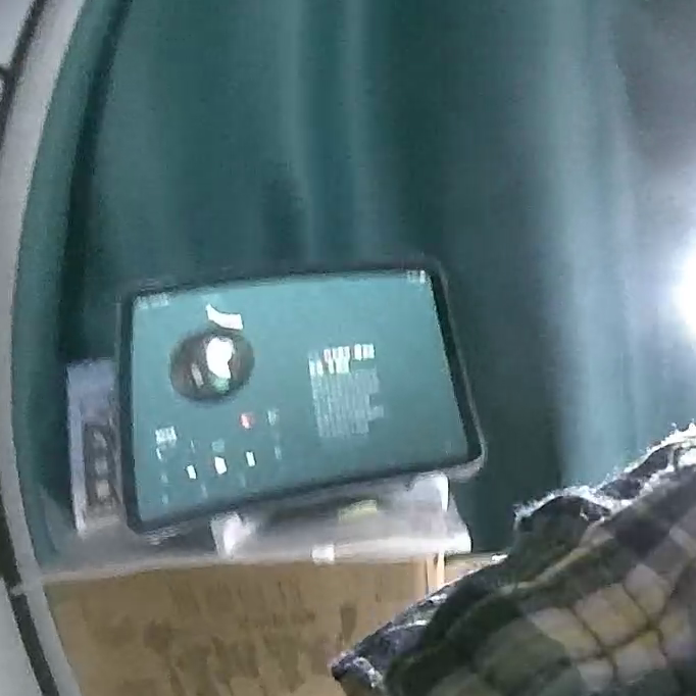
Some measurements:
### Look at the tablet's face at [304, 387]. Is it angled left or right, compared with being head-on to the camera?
Right

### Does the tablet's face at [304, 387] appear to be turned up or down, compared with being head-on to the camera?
Up

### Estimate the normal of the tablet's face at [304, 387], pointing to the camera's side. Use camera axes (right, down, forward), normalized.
[0.20, -0.53, -0.82]

